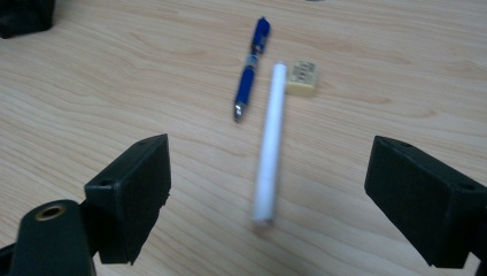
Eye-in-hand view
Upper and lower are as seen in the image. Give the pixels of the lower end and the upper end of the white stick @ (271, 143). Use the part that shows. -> (260, 224) and (281, 62)
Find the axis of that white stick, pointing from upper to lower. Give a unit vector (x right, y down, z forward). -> (-0.17, 0.79, -0.59)
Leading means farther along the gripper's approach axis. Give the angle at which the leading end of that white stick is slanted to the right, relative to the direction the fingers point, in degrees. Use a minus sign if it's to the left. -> 12
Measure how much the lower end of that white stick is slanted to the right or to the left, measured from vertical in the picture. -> 8° to the left
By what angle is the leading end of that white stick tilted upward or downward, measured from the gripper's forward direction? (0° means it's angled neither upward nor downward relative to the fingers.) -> 36° upward
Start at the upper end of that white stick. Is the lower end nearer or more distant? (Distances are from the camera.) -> Nearer
